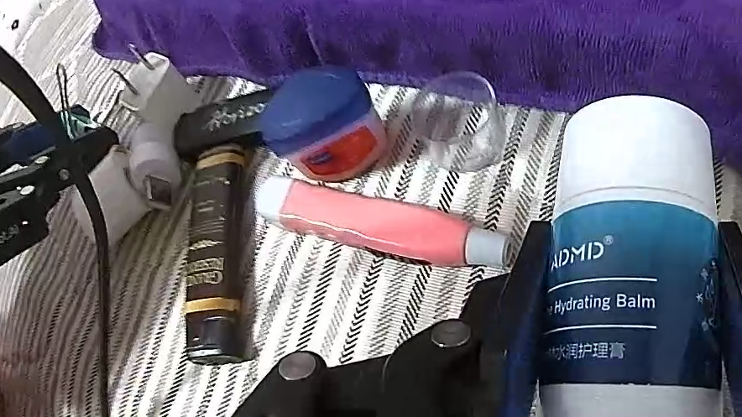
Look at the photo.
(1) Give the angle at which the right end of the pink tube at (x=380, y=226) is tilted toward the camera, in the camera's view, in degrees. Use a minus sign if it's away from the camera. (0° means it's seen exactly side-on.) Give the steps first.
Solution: Ends: right (x=507, y=250); left (x=255, y=194)
Axis, left to right (right, down, forward): (0.88, 0.16, -0.45)
Result: 27
